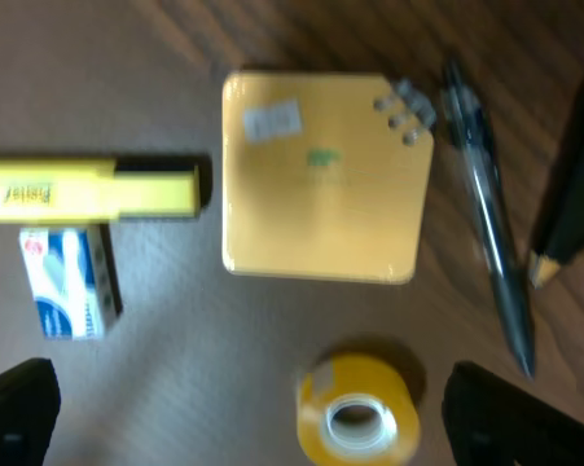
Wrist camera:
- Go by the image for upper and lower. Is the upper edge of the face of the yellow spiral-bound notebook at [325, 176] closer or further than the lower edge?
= Closer.
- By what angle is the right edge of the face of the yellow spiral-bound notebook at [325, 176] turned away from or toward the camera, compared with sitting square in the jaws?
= Toward by 7°.
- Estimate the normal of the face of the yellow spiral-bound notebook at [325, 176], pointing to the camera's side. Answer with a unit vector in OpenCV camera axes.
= x=-0.02, y=0.33, z=-0.95
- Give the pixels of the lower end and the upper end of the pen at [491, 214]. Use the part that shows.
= [529, 377] and [453, 59]
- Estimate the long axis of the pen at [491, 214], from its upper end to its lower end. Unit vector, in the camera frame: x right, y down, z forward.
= x=0.34, y=0.89, z=0.30
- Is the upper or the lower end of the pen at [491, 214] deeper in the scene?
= Lower.
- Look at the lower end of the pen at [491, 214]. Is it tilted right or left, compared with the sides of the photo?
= Right.
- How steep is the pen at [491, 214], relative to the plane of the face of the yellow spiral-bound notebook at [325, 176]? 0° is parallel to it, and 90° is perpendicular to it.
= 0°.
